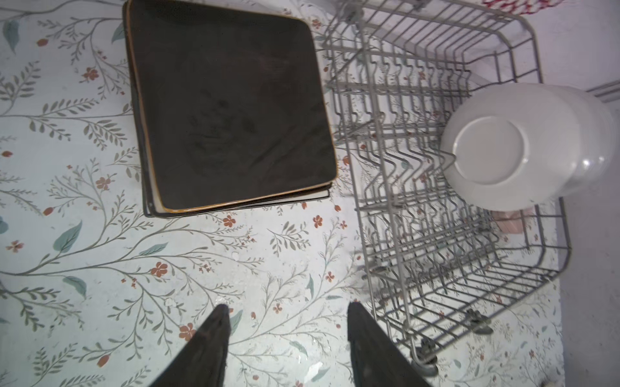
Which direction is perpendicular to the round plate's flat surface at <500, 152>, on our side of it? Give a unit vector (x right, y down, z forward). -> x=-0.90, y=0.16, z=-0.41
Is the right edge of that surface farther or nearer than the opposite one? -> Nearer.
